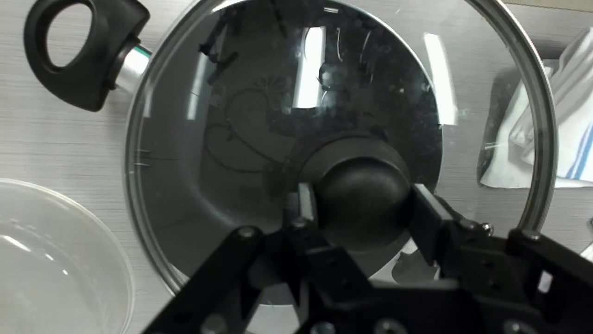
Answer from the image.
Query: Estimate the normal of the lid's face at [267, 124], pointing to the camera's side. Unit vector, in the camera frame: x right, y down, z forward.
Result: [0.06, 0.21, -0.98]
